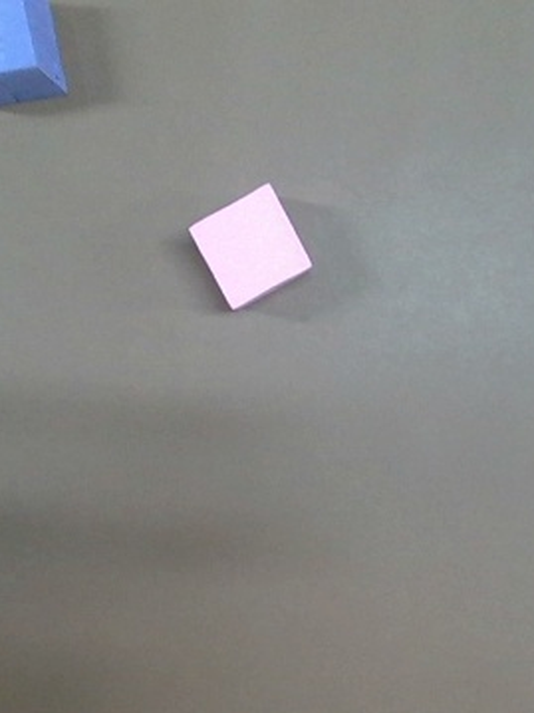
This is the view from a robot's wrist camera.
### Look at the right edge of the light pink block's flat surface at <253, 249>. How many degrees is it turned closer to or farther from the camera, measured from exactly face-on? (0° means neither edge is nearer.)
Closer by 8°

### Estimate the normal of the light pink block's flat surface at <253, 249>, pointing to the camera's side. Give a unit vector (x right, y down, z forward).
x=-0.12, y=0.05, z=-0.99

